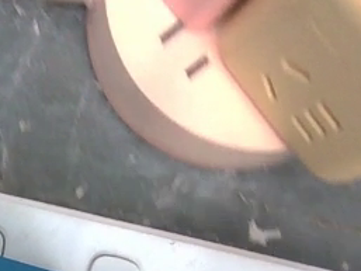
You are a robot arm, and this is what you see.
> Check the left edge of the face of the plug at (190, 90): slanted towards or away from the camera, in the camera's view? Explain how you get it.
Normal (right, down, forward): [0.27, -0.19, -0.94]
Result: towards the camera
